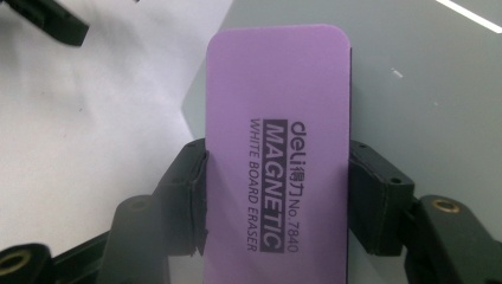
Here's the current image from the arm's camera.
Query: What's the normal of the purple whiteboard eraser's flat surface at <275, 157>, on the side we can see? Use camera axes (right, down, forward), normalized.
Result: [-0.15, 0.02, -0.99]
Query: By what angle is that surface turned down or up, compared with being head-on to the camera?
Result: 5 degrees down.
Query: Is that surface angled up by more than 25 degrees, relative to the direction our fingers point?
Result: No.
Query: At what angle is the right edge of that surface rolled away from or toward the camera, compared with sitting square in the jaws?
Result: 9 degrees toward.
